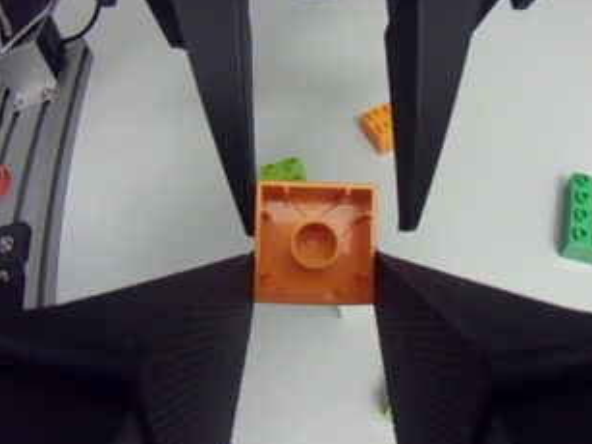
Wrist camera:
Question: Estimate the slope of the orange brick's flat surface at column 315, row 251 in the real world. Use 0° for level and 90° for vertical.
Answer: 28 degrees.

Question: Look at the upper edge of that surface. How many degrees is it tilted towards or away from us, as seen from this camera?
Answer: 0 degrees.

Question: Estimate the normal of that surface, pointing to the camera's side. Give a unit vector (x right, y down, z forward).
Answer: (-0.02, -0.08, -1.00)

